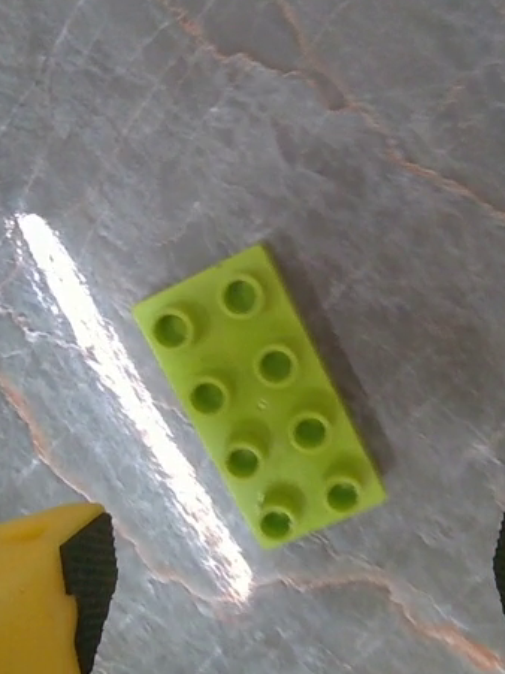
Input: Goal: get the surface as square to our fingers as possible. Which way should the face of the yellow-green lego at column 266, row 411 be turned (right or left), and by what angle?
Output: Turn it right by 2°
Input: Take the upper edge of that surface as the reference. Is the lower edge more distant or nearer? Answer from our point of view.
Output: More distant
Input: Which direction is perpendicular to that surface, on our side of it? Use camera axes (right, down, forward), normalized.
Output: x=-0.11, y=0.22, z=-0.97
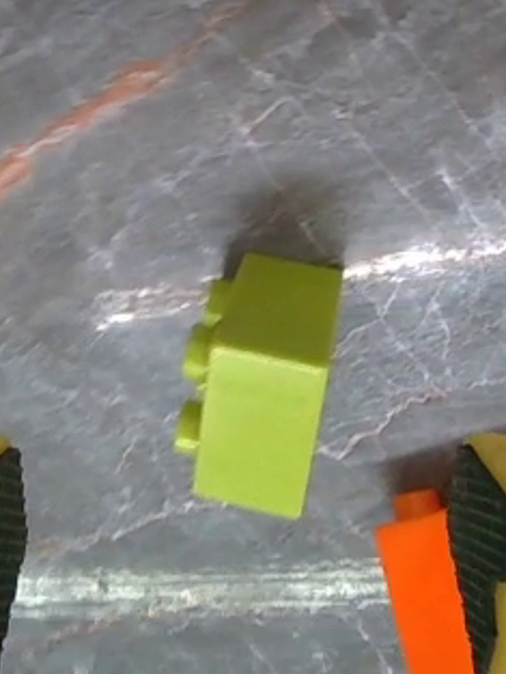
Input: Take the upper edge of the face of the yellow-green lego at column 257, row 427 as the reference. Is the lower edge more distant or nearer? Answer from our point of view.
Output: More distant
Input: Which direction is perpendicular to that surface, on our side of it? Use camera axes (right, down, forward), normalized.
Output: x=-0.17, y=0.55, z=-0.82
